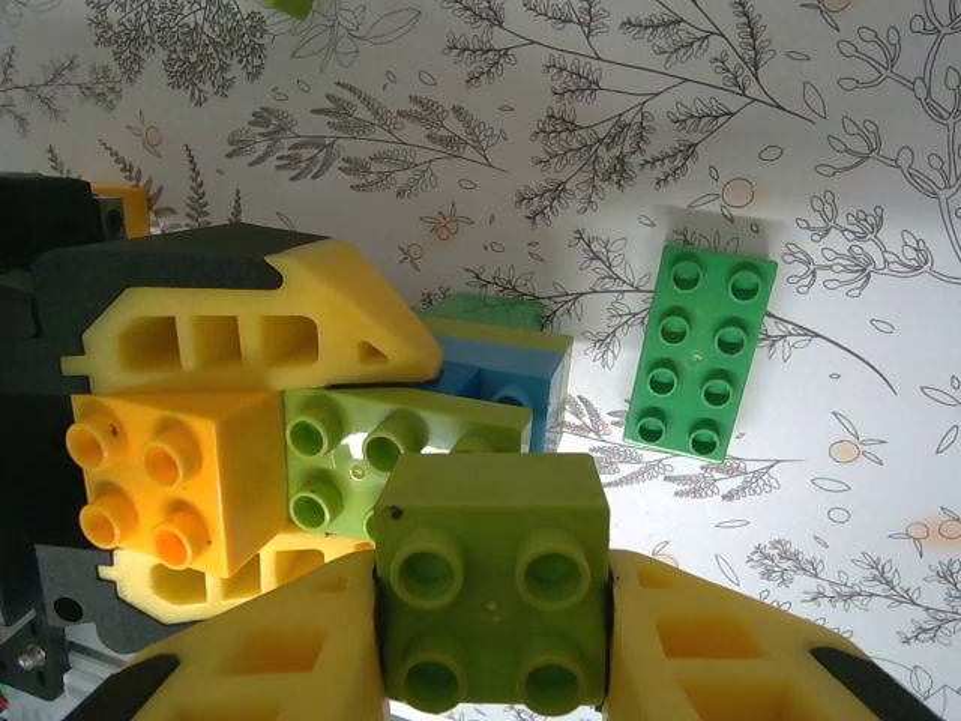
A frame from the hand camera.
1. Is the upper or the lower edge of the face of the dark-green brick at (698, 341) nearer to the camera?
Upper.
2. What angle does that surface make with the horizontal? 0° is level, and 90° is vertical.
1 deg.
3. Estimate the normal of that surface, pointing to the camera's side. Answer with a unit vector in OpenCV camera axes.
x=-0.31, y=0.25, z=-0.92
